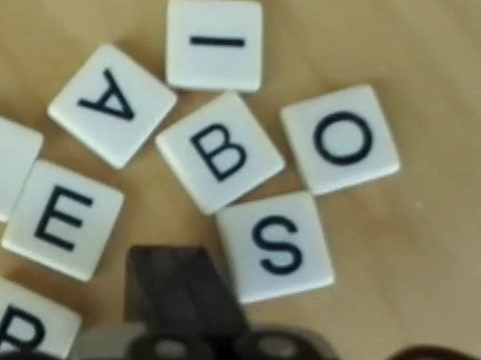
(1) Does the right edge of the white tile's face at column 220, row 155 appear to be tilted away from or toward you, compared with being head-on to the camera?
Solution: away
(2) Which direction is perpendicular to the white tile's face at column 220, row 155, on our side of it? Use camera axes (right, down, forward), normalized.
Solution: [0.27, -0.13, -0.95]
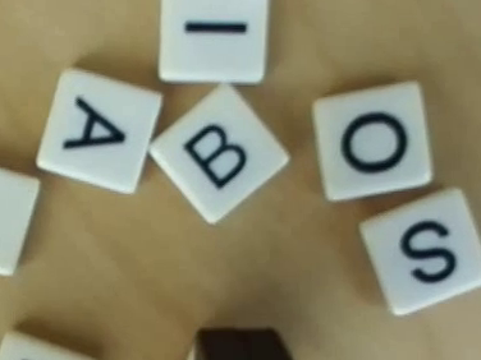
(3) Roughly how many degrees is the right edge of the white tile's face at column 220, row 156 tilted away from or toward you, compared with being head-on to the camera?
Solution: 6 deg away
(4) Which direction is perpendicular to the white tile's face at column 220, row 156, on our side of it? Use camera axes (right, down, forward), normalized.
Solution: [0.13, 0.04, -0.99]
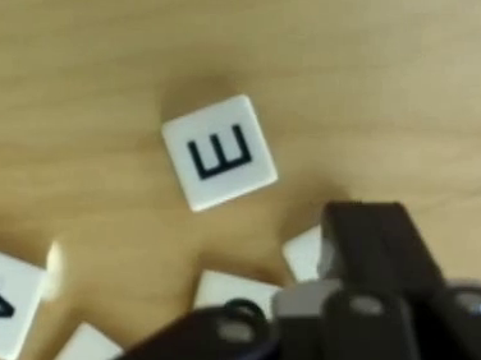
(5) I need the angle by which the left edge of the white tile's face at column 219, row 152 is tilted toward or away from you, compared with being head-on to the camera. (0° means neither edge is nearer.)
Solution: 5 deg toward
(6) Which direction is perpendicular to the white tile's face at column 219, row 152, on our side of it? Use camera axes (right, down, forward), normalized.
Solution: [0.11, 0.02, -0.99]
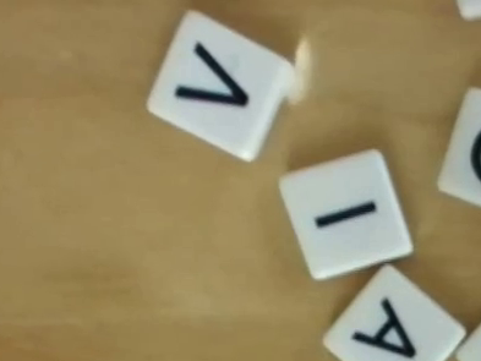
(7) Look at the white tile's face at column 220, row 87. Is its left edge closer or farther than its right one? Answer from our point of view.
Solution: farther
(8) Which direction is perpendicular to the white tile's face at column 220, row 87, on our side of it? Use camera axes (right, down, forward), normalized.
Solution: [-0.33, -0.10, -0.94]
